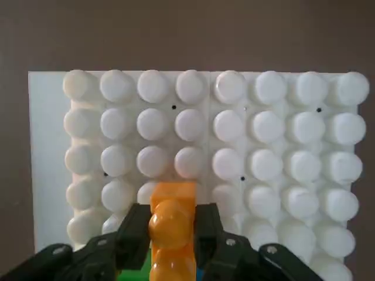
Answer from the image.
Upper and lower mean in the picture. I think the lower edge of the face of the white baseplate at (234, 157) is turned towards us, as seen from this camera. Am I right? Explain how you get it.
Normal (right, down, forward): [-0.07, 0.08, -0.99]
Result: nope
